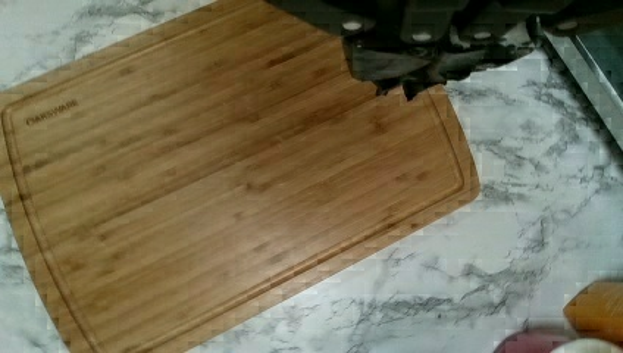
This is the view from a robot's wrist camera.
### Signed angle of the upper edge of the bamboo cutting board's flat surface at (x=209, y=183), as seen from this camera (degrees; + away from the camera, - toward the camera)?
8

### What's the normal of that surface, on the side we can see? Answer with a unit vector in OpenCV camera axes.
x=0.06, y=-0.15, z=-0.99

